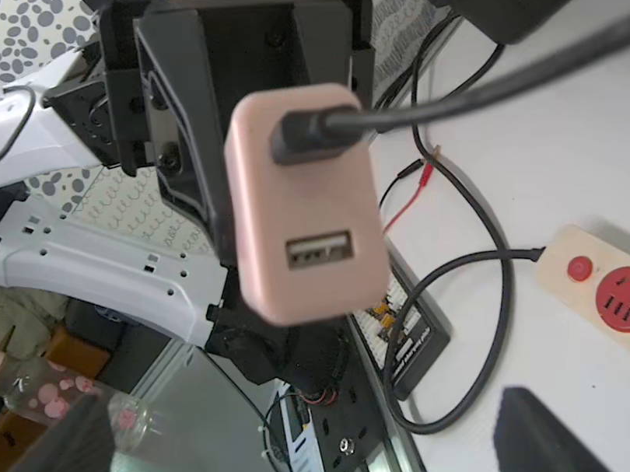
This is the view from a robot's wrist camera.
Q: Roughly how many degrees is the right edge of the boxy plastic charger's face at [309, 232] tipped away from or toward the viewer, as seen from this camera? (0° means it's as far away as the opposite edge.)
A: away by 13°
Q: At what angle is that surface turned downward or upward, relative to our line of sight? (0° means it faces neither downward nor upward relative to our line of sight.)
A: down by 6°
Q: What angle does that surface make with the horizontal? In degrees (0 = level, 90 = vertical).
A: 76°
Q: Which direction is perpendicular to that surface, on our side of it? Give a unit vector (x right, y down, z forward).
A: x=0.23, y=0.11, z=-0.97
